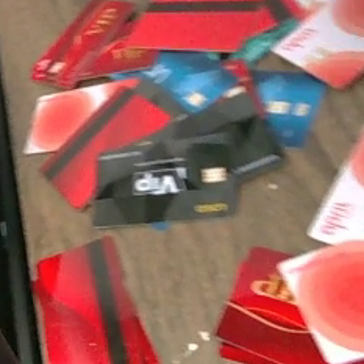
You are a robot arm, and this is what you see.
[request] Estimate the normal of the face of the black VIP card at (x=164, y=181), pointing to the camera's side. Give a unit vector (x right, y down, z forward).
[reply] [-0.30, -0.41, -0.86]
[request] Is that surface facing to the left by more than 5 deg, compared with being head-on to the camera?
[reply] yes
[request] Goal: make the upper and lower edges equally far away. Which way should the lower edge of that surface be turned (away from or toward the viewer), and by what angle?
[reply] turn it 26 deg away from the viewer
